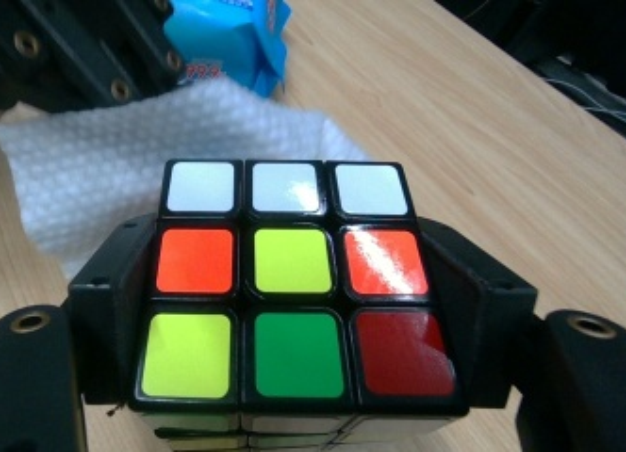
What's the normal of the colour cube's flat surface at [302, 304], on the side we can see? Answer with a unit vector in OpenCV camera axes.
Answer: x=0.14, y=-0.58, z=-0.80
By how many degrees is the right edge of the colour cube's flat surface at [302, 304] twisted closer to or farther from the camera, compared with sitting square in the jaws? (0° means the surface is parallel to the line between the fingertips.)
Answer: closer by 1°
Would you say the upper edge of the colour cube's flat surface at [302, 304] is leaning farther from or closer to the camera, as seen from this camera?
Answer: farther
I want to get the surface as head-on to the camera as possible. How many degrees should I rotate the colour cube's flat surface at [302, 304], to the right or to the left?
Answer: turn it left by 8°
